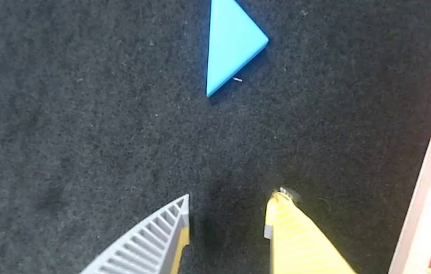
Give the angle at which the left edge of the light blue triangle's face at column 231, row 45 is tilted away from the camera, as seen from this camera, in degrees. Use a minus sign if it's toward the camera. -2
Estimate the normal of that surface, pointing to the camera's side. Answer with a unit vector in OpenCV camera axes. (-0.01, 0.01, -1.00)
